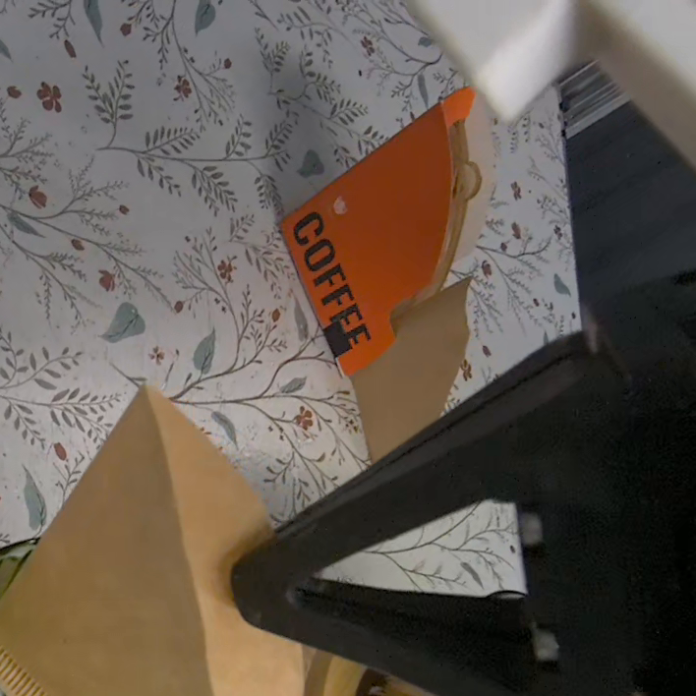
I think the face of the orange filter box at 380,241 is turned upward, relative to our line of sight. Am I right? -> nope
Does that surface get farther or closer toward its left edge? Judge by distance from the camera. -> farther
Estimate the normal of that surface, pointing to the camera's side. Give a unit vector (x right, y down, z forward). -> (-0.43, 0.29, -0.86)
